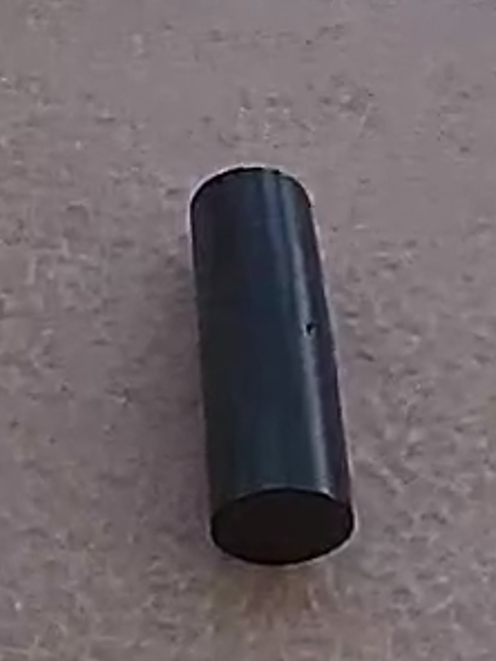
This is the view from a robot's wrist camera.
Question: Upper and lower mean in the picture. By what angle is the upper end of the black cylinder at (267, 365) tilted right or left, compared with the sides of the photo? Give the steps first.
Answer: Ends: upper (245, 167); lower (284, 564)
Result: Left by 6°.

